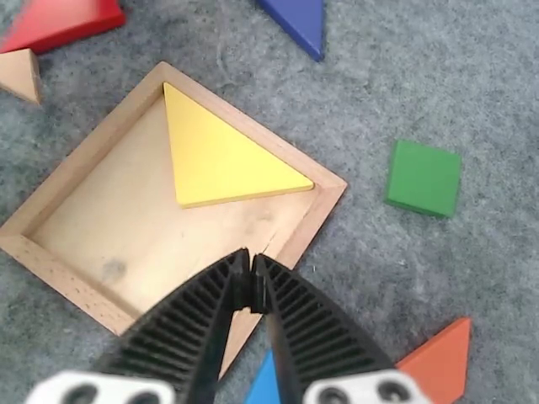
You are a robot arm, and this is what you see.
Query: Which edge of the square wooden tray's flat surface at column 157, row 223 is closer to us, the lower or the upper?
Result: the lower edge
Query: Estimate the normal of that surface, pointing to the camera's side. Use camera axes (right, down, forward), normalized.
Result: x=0.07, y=-0.28, z=-0.96
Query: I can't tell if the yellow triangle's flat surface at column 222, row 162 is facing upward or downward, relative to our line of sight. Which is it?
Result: upward
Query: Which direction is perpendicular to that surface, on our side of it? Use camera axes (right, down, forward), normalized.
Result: x=0.06, y=-0.28, z=-0.96
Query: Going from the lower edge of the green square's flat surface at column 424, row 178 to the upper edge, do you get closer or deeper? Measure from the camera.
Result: deeper
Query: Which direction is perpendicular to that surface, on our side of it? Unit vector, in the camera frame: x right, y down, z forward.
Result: x=0.05, y=-0.27, z=-0.96
